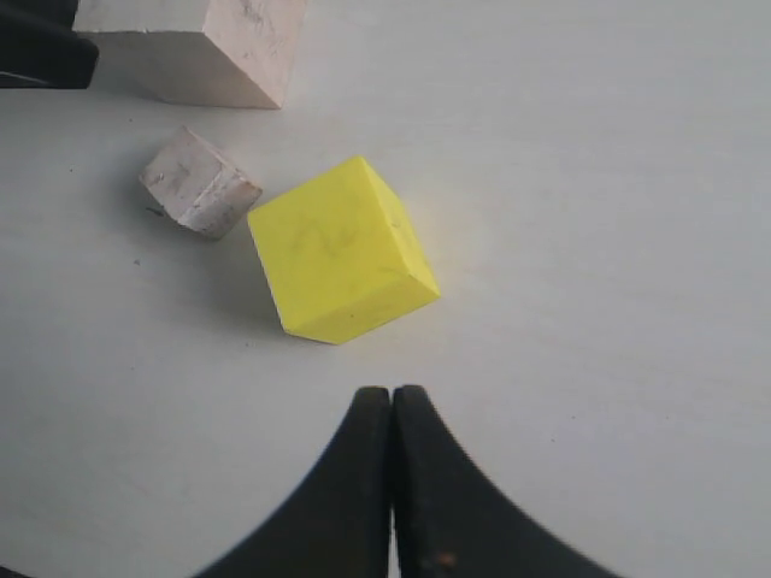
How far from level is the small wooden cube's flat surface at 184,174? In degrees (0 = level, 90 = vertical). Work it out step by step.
Normal (right, down, forward): x=-0.33, y=-0.15, z=-0.93
Up: x=-0.31, y=-0.18, z=-0.93
Result: 2°
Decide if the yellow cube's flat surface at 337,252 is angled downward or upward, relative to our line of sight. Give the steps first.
Normal (right, down, forward): x=-0.29, y=-0.18, z=-0.94
Result: Upward
